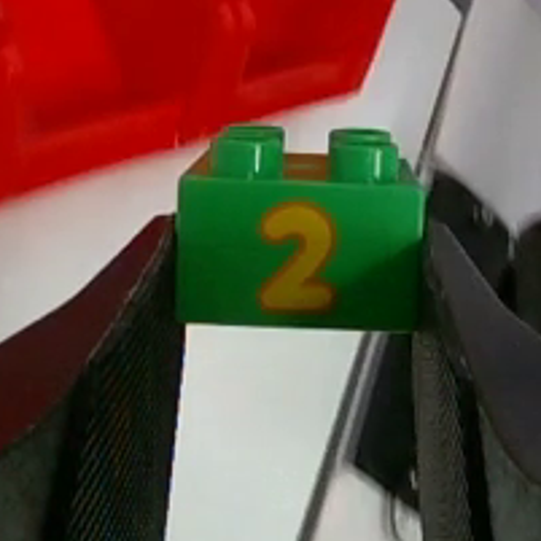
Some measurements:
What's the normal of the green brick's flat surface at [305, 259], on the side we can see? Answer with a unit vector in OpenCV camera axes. x=0.00, y=0.18, z=-0.98
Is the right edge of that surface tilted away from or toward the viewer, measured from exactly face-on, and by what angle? 2° away
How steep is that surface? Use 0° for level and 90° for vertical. 46°
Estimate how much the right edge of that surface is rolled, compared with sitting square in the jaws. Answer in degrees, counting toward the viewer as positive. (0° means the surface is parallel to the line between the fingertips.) -4
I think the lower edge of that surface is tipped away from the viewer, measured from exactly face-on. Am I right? yes
